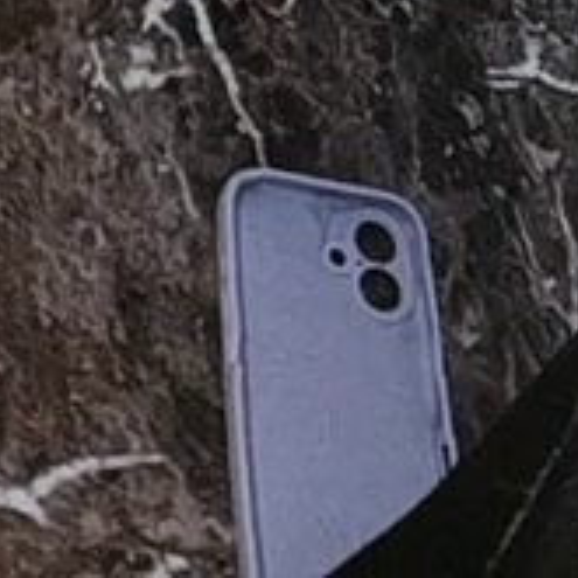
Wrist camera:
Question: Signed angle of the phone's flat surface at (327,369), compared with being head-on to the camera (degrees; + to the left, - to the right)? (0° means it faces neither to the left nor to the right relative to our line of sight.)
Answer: -25

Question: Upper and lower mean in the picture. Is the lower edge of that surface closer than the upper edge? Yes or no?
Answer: Yes

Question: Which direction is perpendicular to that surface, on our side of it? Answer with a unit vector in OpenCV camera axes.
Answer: [0.39, -0.29, -0.87]

